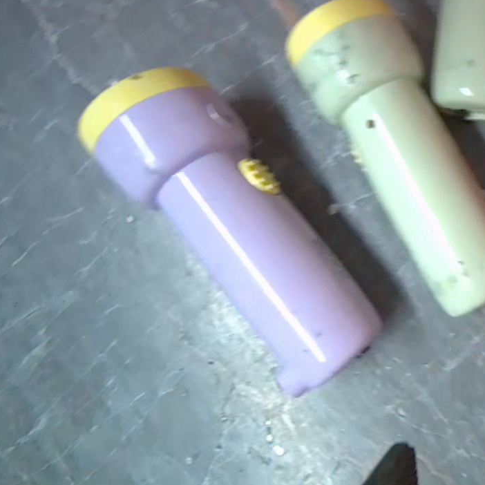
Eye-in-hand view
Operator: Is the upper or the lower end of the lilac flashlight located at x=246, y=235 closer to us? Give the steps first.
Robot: Ends: upper x=125, y=78; lower x=346, y=365
Axis, lower to upper (right, down, forward): x=-0.57, y=-0.79, z=0.23
Result: lower
